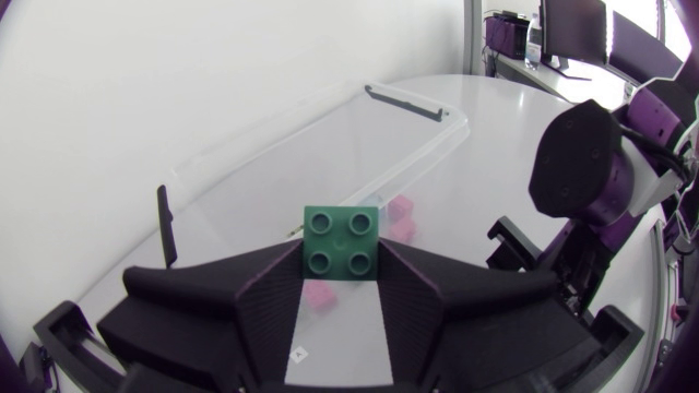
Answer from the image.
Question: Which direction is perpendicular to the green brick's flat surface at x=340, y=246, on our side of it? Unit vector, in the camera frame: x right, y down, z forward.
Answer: [0.00, -0.10, -0.99]

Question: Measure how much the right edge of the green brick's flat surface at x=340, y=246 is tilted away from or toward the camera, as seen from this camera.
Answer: toward by 2 degrees

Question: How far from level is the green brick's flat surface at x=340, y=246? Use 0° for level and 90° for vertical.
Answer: 39 degrees

